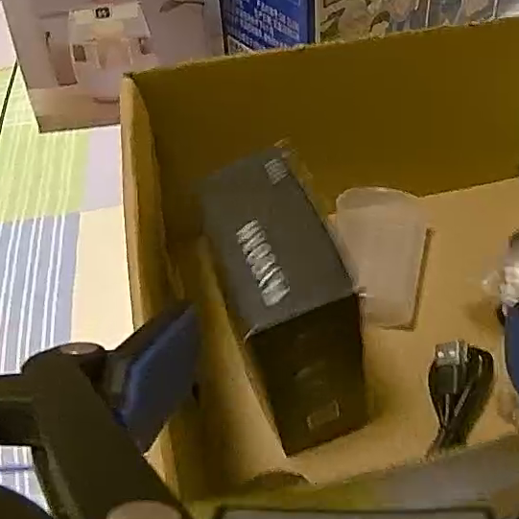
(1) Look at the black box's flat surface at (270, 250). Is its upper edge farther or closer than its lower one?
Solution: farther
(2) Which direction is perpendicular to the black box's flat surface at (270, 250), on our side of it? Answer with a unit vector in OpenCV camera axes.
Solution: [-0.13, -0.57, -0.81]
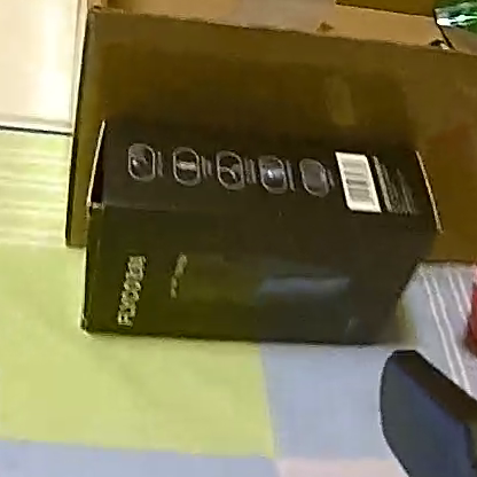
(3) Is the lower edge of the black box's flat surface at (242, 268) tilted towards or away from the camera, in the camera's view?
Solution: away
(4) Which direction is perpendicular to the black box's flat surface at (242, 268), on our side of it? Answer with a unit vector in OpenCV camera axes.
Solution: [0.09, 0.74, -0.66]
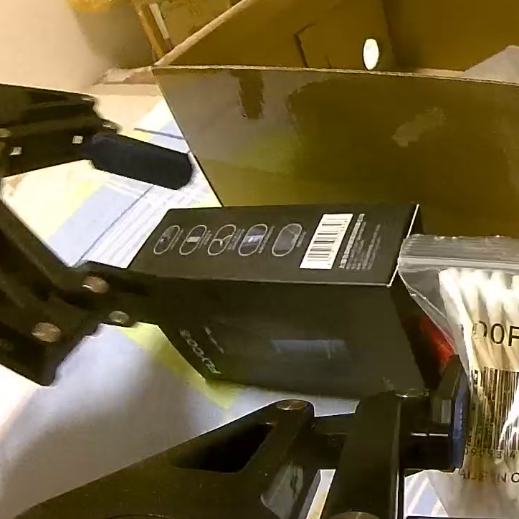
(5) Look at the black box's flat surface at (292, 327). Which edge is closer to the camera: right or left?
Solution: right
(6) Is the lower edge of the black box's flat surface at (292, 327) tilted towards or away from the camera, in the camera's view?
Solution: away
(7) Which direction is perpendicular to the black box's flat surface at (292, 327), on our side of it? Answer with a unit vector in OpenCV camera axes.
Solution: [-0.38, 0.70, -0.60]
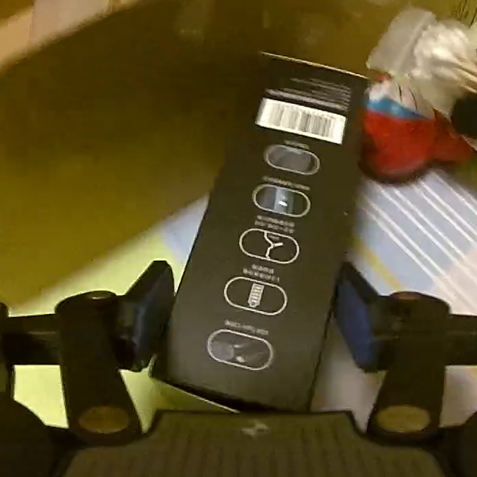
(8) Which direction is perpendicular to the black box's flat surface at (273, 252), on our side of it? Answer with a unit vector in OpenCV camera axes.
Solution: [-0.01, -0.45, -0.89]
